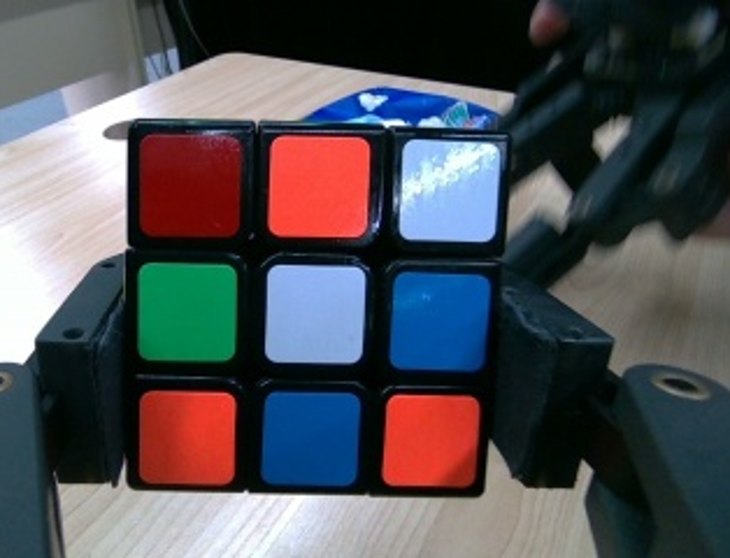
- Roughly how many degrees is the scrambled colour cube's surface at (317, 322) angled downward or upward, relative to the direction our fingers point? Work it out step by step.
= Normal (right, down, forward): (0.21, 0.06, -0.98)
Fingers: (-0.22, -0.30, 0.93)
Result: 14 deg up.
